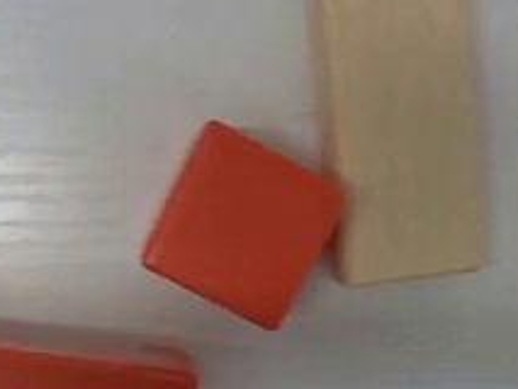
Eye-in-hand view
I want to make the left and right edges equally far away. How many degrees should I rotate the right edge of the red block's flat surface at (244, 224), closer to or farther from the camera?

turn it 6 degrees closer to the camera

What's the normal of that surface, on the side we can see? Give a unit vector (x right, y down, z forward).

(0.11, -0.01, -0.99)

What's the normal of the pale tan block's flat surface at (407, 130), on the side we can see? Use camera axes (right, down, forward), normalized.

(0.12, -0.01, -0.99)

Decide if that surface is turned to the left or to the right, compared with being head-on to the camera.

right

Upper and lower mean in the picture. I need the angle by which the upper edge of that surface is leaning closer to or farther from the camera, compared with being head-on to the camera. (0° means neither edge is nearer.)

4 degrees farther

